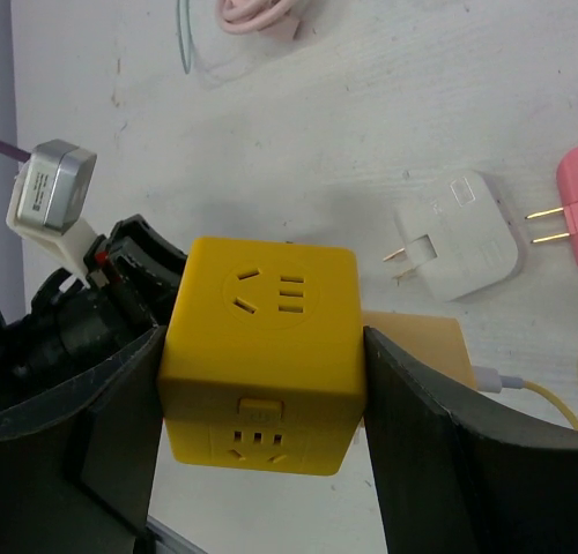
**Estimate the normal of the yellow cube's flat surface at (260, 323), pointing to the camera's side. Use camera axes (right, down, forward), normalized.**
(0.09, -0.66, -0.75)

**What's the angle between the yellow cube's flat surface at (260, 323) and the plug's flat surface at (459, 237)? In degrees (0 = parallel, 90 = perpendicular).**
62°.

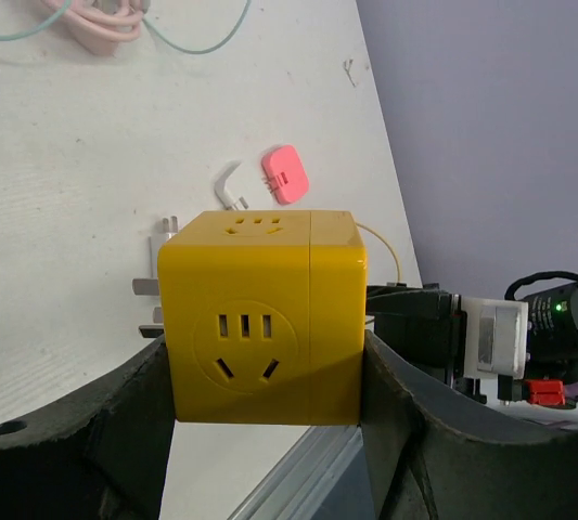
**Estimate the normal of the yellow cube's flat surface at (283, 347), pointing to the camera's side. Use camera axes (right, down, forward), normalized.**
(-0.04, 0.32, -0.95)

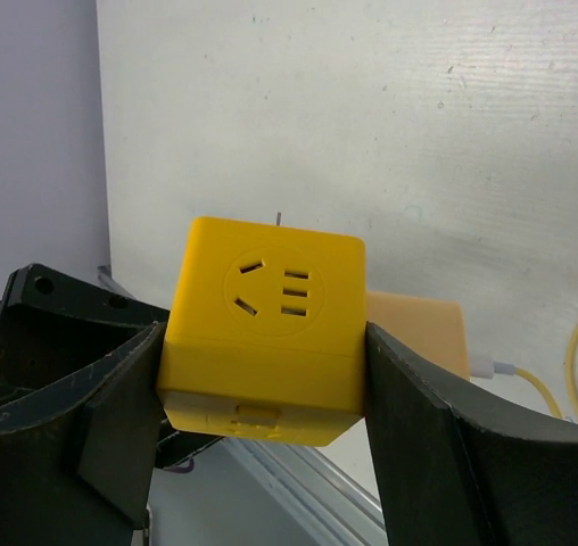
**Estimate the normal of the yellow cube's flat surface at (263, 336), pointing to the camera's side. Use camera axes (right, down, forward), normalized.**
(0.13, -0.44, -0.89)

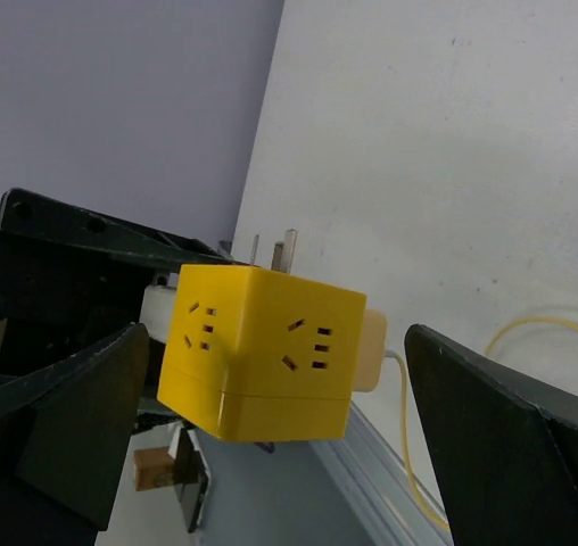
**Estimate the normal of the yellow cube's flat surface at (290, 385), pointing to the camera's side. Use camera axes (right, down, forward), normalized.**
(0.54, 0.02, -0.84)

